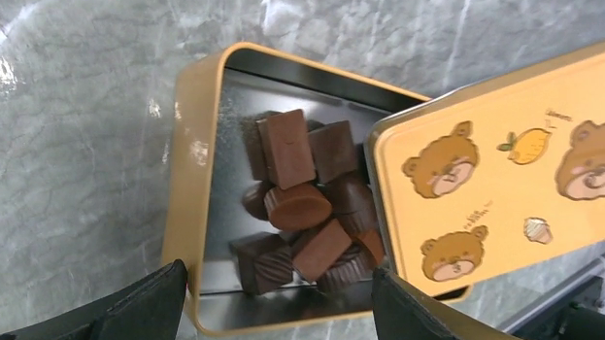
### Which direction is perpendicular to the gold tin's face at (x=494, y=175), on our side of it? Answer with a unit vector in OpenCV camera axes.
[0.16, 0.32, -0.93]

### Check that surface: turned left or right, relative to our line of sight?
Right

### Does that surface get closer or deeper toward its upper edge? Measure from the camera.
Closer

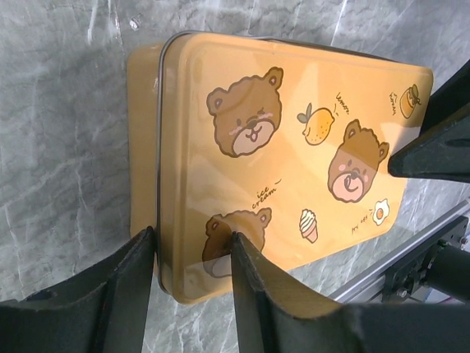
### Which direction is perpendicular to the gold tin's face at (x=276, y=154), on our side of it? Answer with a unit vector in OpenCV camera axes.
[0.61, 0.25, -0.75]

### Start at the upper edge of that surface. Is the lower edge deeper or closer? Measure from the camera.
Deeper

